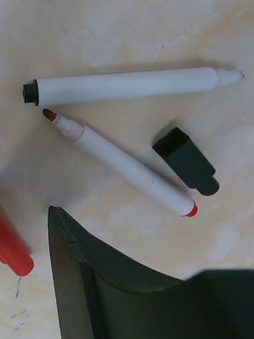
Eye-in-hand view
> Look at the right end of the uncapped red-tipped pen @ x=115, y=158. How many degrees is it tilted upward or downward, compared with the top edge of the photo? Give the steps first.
Ends: right x=195, y=213; left x=43, y=109
Result: downward by 34°
